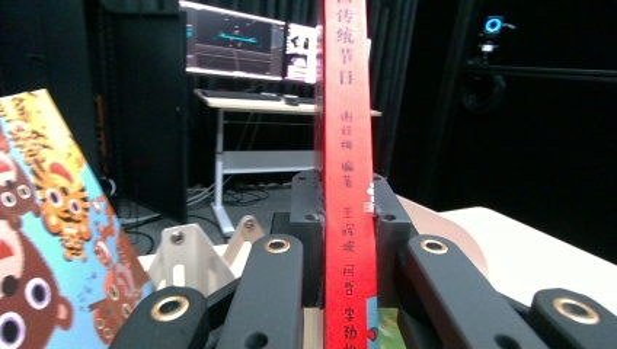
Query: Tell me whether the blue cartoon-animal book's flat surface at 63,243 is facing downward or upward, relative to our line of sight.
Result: Upward
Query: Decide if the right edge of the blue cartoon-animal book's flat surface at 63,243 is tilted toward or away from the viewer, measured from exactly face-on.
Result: Away from the viewer
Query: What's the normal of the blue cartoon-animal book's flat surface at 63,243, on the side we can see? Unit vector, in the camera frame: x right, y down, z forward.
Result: (0.93, -0.32, 0.20)
